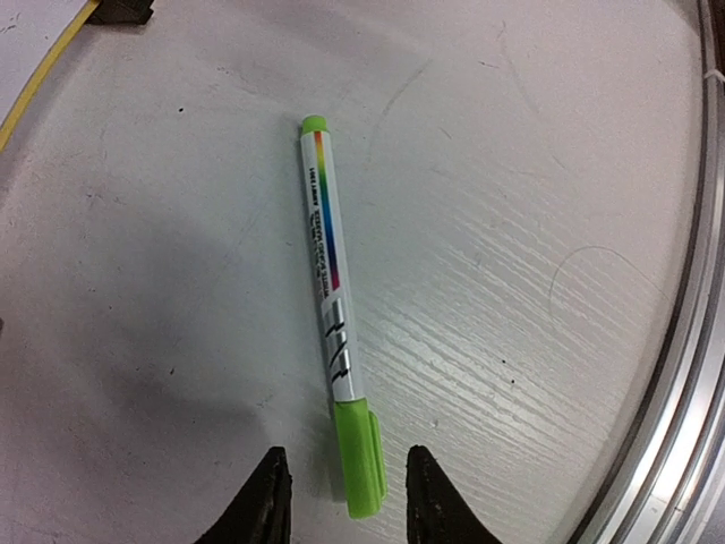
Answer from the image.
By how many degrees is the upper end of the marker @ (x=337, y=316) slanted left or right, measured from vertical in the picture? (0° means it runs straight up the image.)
9° left
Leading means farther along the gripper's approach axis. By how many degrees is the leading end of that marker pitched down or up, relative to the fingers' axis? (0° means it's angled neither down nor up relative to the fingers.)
55° up
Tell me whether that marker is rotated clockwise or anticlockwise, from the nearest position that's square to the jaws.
anticlockwise
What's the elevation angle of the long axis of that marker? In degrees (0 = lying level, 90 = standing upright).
1°
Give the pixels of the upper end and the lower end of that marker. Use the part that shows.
(x=309, y=116) and (x=370, y=516)
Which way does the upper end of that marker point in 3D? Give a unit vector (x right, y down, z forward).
(-0.16, -0.98, 0.15)
